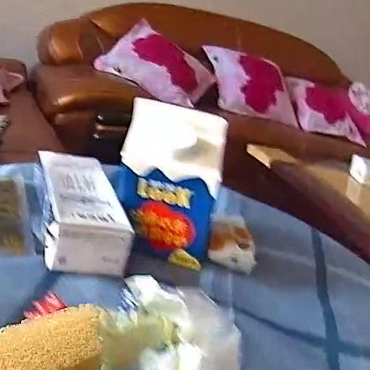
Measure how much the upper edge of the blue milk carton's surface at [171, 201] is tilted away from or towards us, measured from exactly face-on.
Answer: Towards by 19°.
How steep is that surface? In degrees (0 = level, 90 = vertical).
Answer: 87°.
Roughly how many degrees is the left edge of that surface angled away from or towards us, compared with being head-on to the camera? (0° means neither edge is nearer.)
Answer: Away by 5°.
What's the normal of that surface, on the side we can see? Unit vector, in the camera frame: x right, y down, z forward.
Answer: (-0.05, 0.29, -0.95)
